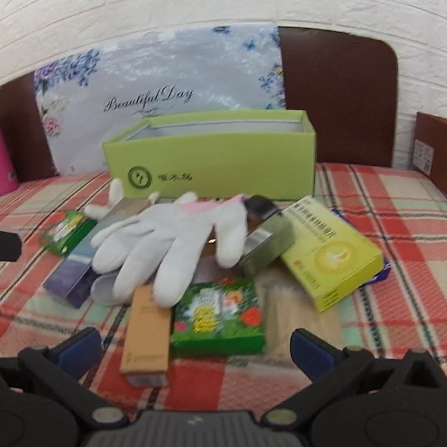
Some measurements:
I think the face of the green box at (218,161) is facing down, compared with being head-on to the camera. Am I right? yes
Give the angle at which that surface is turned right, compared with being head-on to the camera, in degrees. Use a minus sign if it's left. -11
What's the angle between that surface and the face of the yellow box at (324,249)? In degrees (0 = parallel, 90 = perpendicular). 85 degrees
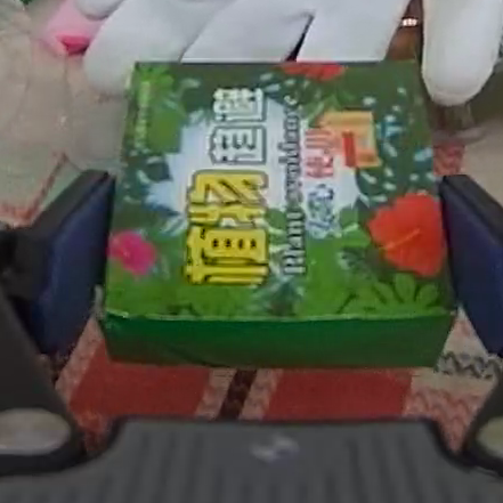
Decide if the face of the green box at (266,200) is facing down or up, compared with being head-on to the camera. up
